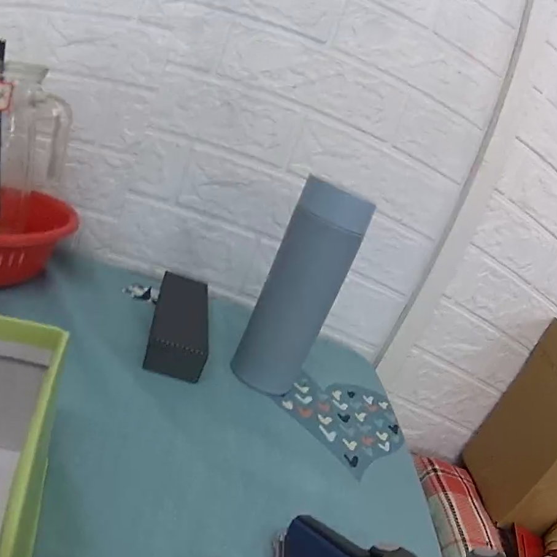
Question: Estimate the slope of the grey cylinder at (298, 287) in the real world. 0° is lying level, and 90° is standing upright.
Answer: 88°.

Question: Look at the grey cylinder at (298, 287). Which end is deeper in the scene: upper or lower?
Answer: The lower end.

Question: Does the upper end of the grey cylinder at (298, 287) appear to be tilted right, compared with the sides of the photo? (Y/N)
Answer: Y

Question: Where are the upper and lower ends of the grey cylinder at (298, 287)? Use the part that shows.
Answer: (338, 187) and (254, 388)

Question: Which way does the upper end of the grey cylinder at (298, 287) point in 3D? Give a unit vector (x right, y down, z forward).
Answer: x=0.37, y=-0.89, z=-0.28

